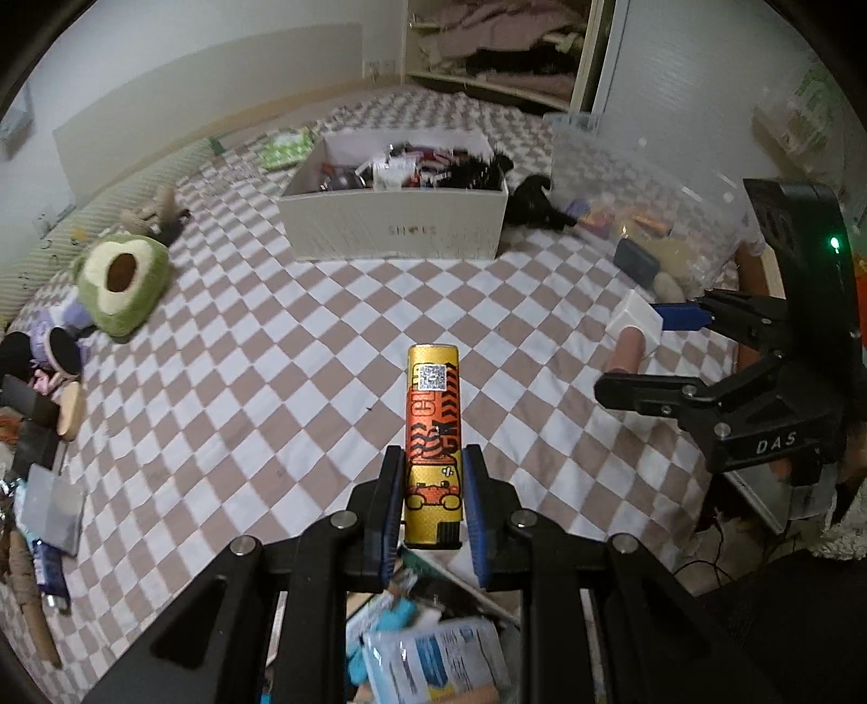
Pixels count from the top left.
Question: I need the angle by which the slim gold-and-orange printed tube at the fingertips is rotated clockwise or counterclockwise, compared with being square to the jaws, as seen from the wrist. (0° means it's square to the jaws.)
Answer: 0 deg

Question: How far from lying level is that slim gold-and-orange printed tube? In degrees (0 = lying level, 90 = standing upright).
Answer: 7 deg

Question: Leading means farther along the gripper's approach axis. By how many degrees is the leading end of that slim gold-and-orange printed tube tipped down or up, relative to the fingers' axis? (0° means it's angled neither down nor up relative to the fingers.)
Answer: up by 49 deg

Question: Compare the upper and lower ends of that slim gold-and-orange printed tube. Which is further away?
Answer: the upper end

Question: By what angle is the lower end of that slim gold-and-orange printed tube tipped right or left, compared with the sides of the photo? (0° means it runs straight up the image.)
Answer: 0 deg

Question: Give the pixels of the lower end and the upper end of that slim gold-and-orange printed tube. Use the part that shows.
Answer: <434, 550> and <434, 344>

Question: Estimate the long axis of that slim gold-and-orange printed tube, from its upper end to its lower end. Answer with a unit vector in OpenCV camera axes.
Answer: [0.00, 0.88, -0.48]

